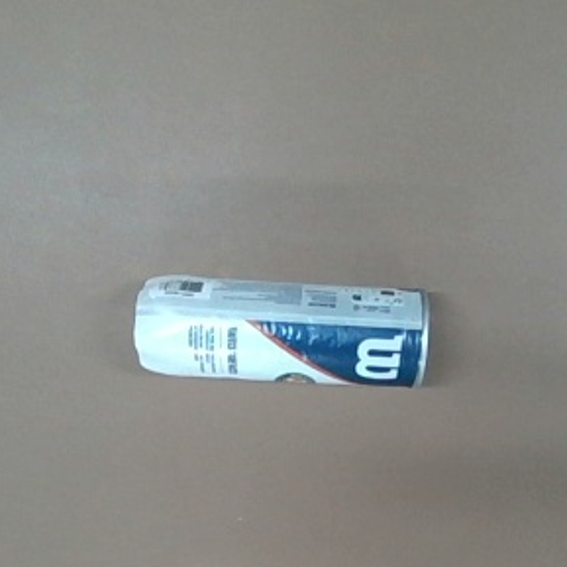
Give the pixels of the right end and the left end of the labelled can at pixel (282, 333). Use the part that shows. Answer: (428, 339) and (134, 327)
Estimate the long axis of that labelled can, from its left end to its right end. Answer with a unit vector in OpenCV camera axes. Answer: x=0.99, y=0.03, z=-0.10
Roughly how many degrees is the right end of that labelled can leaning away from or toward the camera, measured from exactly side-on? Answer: Toward by 6°.
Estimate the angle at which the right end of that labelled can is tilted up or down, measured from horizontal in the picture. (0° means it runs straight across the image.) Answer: Down by 2°.
